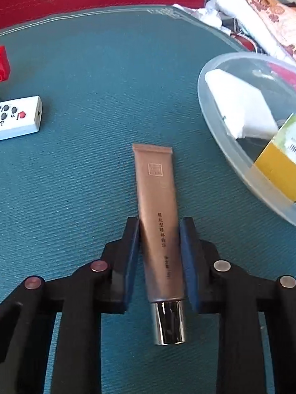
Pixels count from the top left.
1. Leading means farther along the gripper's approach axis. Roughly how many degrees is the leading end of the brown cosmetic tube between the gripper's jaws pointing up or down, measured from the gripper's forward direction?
up by 42°
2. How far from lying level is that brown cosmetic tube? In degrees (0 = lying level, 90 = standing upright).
2°
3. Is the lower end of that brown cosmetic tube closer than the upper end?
yes
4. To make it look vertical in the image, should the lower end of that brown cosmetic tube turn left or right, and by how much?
turn it left by 5°
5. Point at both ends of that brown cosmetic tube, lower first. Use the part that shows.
(x=169, y=344) and (x=152, y=142)
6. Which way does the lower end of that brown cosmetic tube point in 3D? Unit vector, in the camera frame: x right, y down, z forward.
[0.06, 0.90, -0.43]
